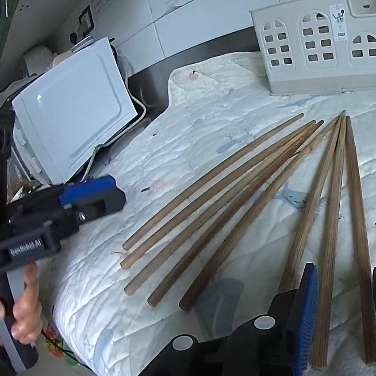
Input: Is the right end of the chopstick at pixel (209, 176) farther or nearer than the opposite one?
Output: Farther
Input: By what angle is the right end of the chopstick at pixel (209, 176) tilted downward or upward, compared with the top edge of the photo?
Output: 37 degrees up
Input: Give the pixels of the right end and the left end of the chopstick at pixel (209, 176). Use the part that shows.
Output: (303, 113) and (123, 248)
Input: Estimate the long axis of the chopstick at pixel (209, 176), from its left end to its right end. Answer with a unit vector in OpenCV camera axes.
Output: [0.80, -0.58, 0.13]
